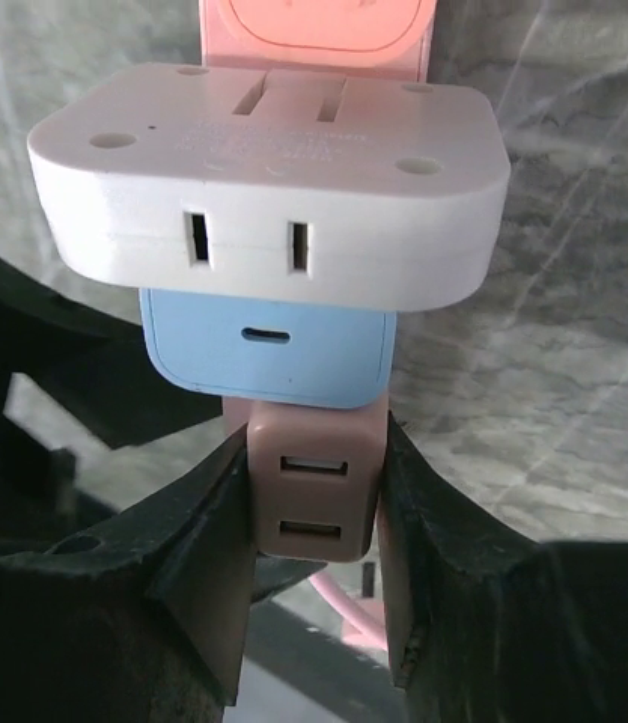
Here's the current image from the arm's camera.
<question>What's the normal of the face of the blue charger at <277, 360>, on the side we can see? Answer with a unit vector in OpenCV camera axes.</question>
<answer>[-0.13, 0.60, -0.79]</answer>
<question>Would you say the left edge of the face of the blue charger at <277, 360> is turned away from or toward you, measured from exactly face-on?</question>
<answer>away</answer>
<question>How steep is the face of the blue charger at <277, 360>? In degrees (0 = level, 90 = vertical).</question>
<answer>27 deg</answer>
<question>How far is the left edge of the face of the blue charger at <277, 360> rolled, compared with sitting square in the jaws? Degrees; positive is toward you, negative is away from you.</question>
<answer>-5</answer>
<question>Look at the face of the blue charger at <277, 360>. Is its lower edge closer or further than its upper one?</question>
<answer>further</answer>
